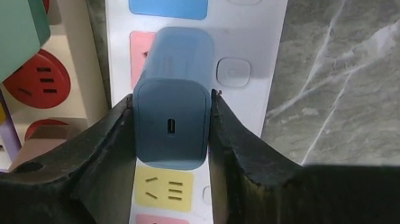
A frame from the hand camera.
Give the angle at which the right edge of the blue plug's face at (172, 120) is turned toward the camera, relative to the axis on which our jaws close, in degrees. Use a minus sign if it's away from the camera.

6

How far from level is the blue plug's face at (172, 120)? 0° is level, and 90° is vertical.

2°

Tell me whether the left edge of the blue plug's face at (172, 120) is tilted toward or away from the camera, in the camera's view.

Away from the camera

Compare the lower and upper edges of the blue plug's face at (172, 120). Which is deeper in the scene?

The lower edge

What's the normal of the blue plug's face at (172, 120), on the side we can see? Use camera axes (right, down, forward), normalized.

(-0.08, 0.57, -0.82)

